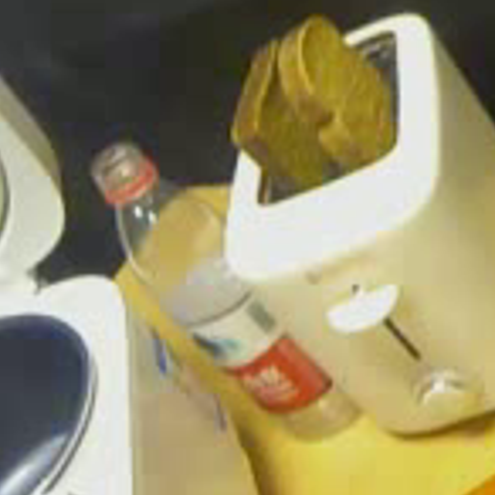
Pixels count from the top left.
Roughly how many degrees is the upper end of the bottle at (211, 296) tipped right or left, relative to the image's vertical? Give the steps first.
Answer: Ends: upper (106, 147); lower (328, 438)
Result: Left by 37 degrees.
